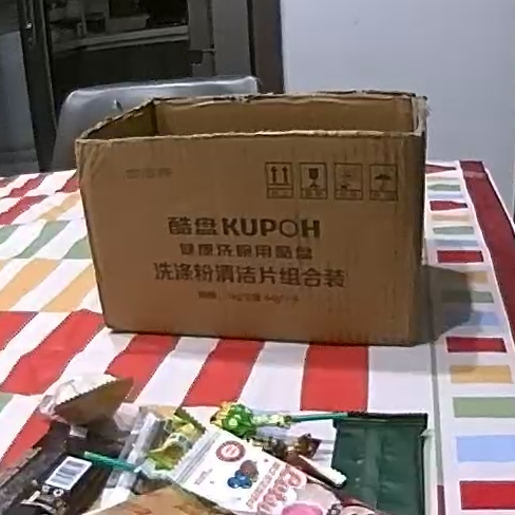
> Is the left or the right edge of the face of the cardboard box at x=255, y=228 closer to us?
the right edge
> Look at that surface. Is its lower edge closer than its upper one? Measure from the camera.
no
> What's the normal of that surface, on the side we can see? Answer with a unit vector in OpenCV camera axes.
(-0.24, 0.43, -0.87)
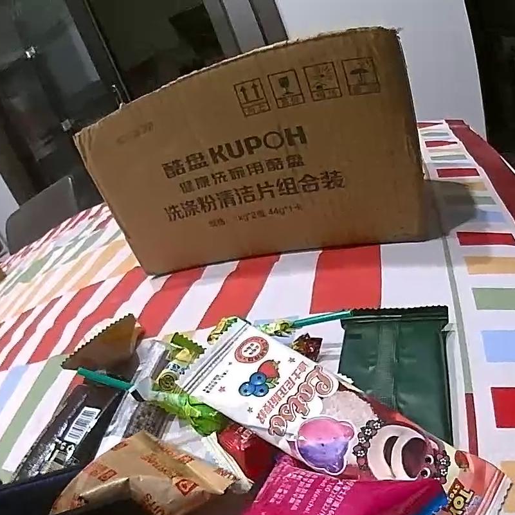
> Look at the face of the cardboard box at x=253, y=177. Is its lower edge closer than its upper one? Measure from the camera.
no
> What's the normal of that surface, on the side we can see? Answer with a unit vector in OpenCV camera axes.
(-0.29, 0.56, -0.78)
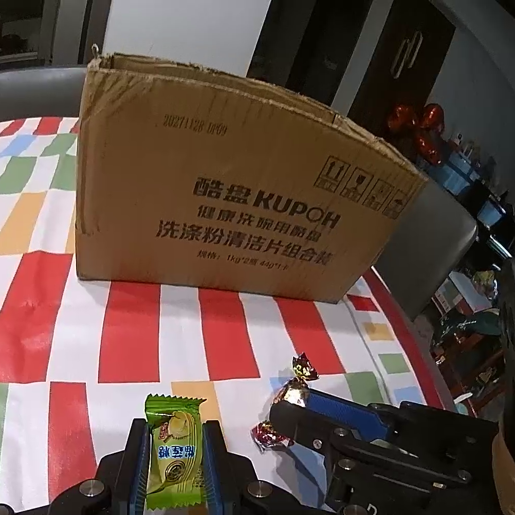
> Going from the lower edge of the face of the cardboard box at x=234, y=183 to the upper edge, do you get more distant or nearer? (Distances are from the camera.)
nearer
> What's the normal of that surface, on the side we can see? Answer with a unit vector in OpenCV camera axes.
(0.23, 0.67, -0.70)
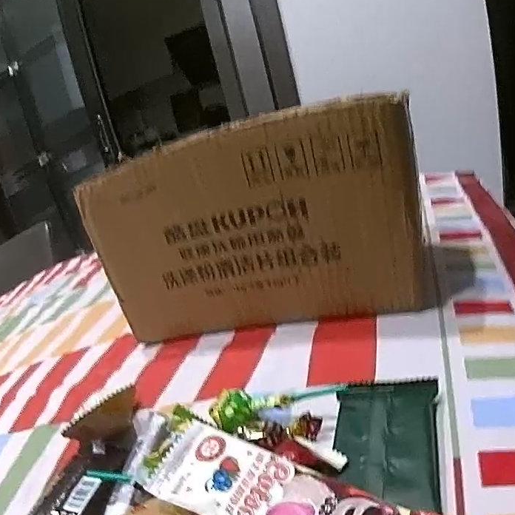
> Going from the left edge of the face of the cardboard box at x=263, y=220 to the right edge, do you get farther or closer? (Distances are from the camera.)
closer
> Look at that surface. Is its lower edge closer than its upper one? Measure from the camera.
no
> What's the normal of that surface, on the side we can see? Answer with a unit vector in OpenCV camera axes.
(-0.29, 0.43, -0.86)
